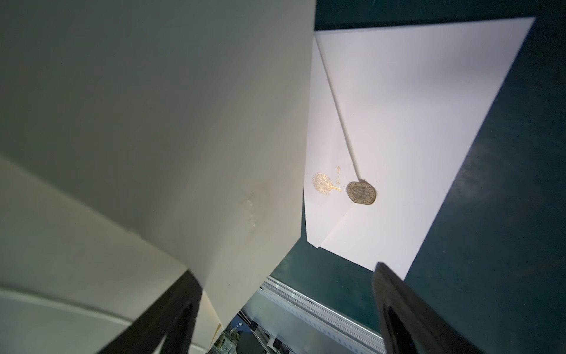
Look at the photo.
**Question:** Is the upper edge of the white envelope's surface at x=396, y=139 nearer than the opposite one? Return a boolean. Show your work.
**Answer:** Normal (right, down, forward): [-0.51, 0.60, -0.62]
Result: True

